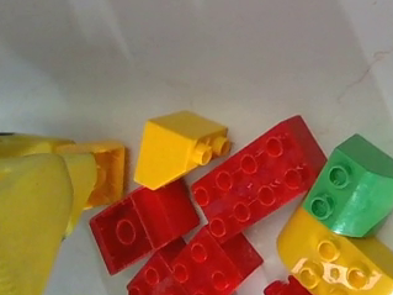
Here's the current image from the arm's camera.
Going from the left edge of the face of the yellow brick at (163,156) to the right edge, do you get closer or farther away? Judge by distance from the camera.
Closer.
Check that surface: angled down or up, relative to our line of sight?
Down.
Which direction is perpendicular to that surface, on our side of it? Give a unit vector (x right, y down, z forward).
x=-0.58, y=0.20, z=-0.79
